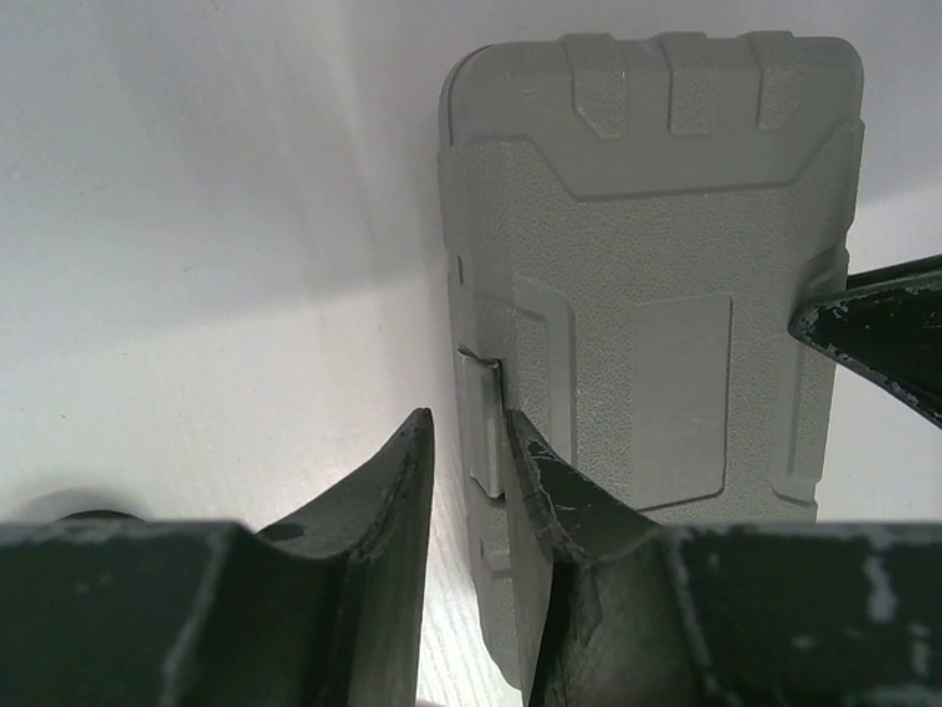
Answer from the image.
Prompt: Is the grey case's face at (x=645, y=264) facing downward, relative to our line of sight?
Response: Yes.

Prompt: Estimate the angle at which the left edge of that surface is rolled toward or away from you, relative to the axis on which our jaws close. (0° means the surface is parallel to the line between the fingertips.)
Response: 14° toward.

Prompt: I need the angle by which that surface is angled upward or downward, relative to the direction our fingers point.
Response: 34° up.

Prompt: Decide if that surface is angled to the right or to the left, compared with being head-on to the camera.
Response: Right.

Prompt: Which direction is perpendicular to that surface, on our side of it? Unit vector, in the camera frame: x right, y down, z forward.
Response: [0.24, 0.27, -0.93]

